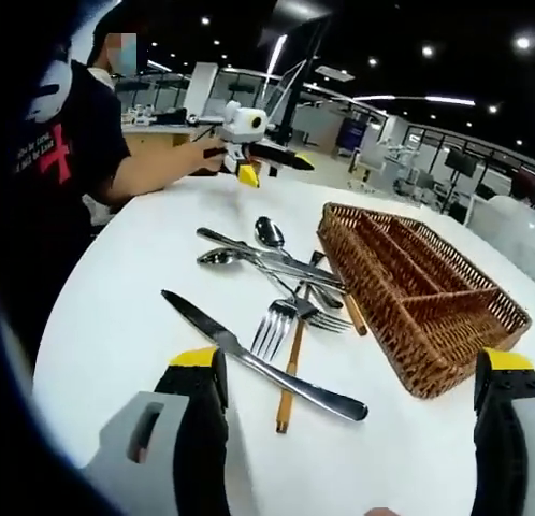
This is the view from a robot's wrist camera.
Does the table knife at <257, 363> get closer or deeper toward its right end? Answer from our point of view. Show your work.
Ends: right <365, 416>; left <164, 287>
Axis, left to right (right, down, forward): (0.79, 0.37, -0.49)
Result: closer

